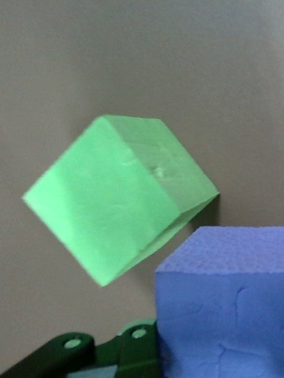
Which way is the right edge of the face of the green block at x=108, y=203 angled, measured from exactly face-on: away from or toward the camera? Toward the camera.
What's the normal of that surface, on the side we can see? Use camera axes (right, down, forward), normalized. x=-0.47, y=0.15, z=-0.87
